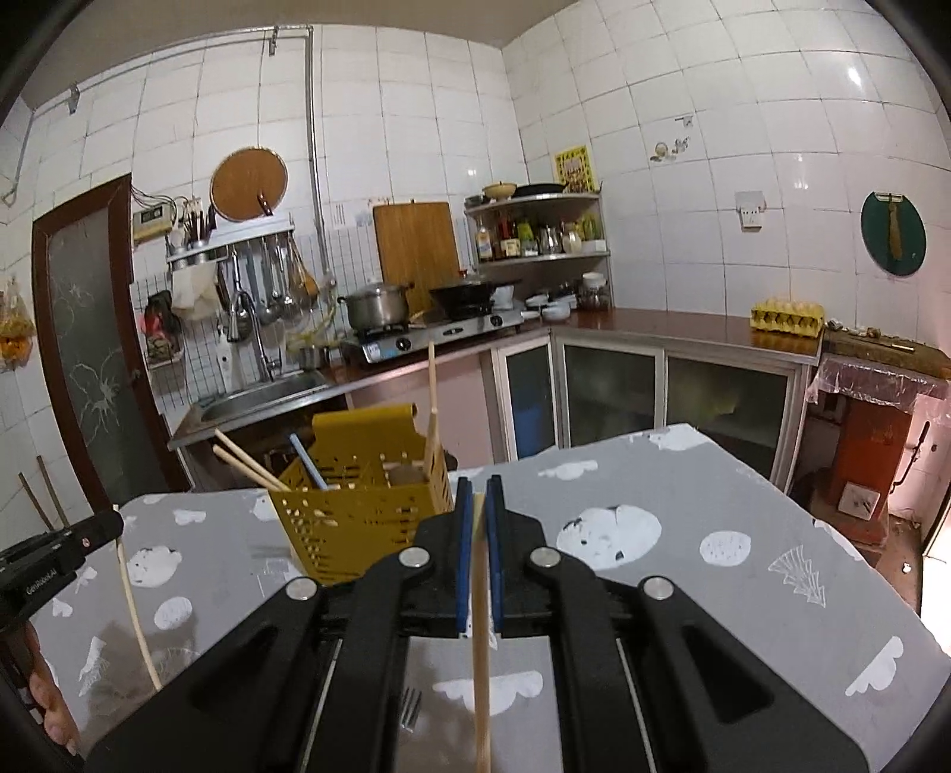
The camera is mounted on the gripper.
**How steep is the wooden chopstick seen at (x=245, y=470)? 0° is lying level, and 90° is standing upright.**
56 degrees.

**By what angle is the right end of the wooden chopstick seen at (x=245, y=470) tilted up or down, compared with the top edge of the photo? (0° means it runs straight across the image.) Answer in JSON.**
{"direction": "down", "degrees": 34}

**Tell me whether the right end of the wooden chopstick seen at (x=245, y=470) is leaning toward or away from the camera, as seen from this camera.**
Away.

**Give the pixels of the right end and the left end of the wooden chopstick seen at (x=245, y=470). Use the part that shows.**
(x=278, y=491) and (x=212, y=447)

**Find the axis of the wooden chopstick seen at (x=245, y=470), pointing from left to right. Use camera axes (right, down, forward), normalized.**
x=0.54, y=0.61, z=0.58

